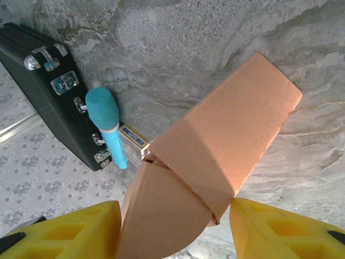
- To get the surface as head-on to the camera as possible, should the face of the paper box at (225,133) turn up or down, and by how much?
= Turn it 25° down.
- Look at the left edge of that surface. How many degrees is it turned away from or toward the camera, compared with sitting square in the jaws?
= 18° toward.
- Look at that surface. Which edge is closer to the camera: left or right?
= Left.
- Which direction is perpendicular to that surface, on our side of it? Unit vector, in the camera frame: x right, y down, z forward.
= [0.30, -0.38, -0.87]
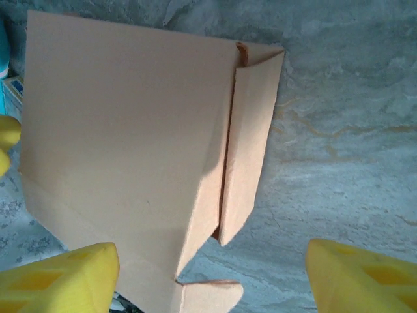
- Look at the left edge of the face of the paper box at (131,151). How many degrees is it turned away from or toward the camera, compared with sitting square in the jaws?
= 29° away.
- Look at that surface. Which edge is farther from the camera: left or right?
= Left.
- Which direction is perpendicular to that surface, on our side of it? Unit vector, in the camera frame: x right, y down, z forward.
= [-0.50, 0.12, -0.86]
